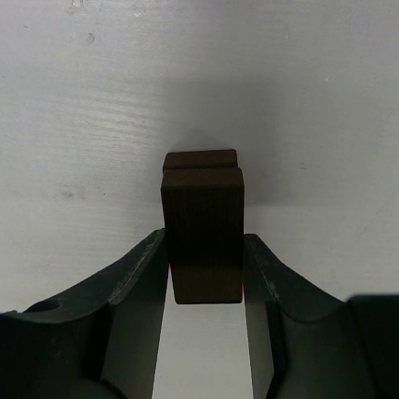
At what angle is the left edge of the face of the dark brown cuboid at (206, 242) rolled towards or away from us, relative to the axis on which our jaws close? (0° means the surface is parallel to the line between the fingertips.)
0 degrees

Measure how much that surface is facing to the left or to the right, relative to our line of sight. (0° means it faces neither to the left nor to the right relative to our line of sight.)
To the left by 3 degrees

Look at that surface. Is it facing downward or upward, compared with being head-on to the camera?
Downward

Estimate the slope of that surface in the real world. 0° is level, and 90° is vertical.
1 degree

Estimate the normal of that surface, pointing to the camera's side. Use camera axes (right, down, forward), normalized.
x=-0.06, y=0.51, z=-0.86

